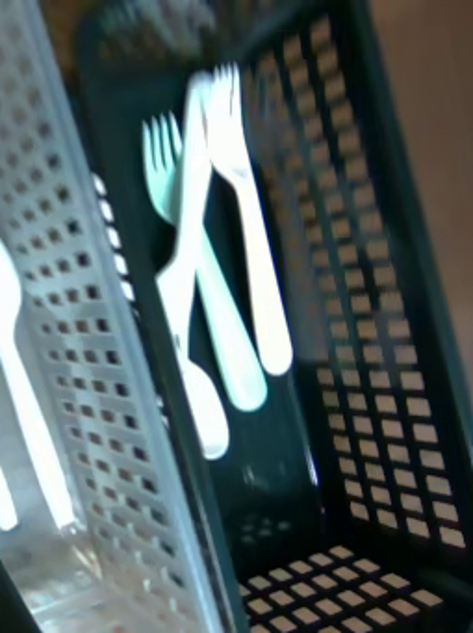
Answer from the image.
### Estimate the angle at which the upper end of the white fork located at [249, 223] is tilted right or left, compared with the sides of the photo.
left by 13 degrees

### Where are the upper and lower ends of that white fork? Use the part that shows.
[214, 70] and [283, 373]

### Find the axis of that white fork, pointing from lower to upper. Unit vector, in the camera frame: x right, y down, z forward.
[-0.20, -0.96, -0.17]

